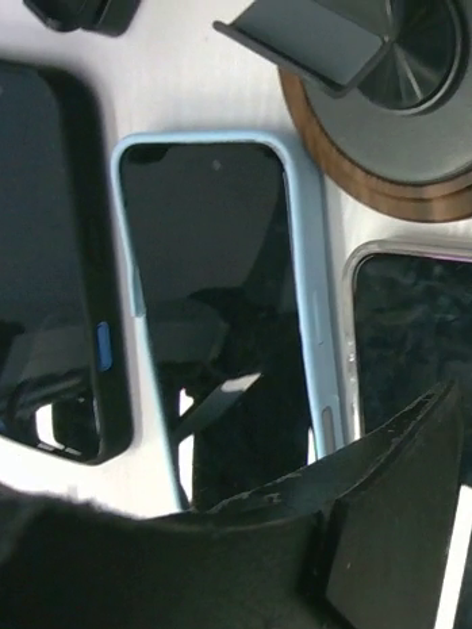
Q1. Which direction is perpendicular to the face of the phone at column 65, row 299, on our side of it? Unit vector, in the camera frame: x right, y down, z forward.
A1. (-0.70, 0.23, -0.68)

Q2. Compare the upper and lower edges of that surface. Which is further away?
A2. the lower edge

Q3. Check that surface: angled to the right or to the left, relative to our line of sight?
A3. to the left

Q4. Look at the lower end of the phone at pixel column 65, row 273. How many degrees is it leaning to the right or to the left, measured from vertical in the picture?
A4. to the right by 2°

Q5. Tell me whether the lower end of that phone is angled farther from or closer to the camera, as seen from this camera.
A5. farther from the camera

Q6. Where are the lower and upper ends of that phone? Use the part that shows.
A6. column 71, row 467 and column 57, row 69

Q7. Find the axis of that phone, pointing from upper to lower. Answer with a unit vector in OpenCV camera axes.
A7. (-0.06, 0.93, 0.37)

